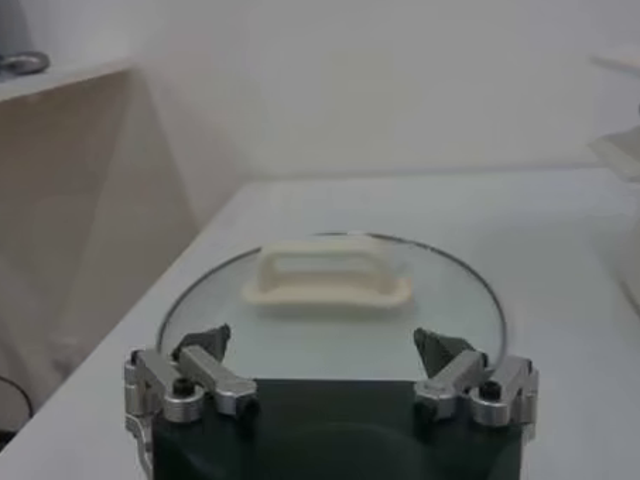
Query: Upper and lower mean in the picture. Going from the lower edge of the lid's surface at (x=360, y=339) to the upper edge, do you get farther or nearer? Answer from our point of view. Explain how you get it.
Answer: Normal (right, down, forward): (-0.09, -0.88, -0.46)
Result: farther
